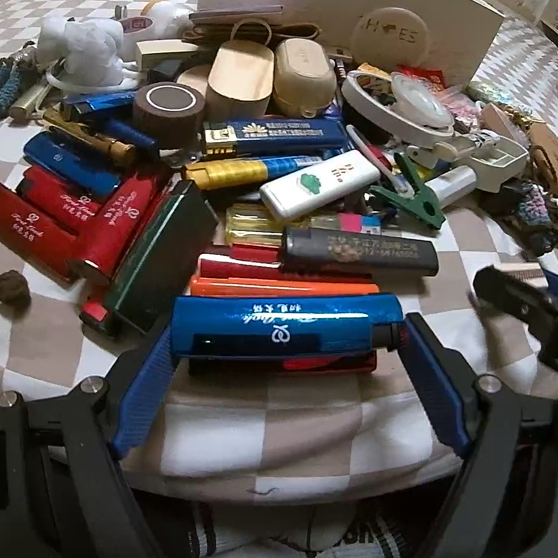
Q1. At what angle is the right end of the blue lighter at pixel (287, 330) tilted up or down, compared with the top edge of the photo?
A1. Up by 3°

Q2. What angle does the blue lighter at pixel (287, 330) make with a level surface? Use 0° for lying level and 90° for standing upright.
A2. 6°

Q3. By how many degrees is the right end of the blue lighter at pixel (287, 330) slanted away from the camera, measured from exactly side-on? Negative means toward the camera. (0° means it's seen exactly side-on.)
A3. 5

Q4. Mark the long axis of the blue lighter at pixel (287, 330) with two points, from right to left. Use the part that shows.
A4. (403, 320) and (170, 331)

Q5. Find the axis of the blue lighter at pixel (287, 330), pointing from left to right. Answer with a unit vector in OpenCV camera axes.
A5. x=1.00, y=-0.03, z=0.06

